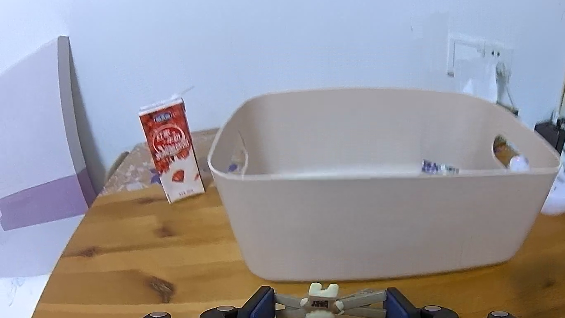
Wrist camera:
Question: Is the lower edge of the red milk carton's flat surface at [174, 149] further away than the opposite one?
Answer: yes

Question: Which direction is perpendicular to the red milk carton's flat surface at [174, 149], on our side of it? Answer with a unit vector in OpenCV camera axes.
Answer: x=0.34, y=0.41, z=-0.85

